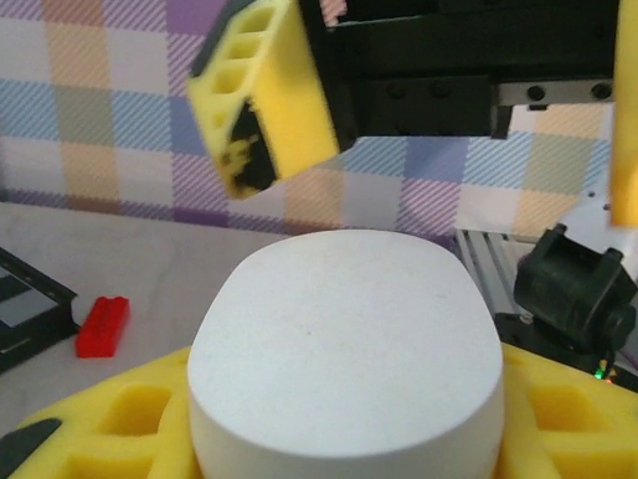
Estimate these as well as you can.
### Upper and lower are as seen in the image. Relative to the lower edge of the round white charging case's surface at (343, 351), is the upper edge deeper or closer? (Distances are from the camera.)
deeper

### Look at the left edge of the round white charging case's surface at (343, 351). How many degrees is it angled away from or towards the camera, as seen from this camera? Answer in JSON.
{"direction": "away", "degrees": 2}

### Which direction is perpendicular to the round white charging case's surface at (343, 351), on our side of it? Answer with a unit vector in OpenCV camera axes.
x=-0.04, y=-0.89, z=-0.46

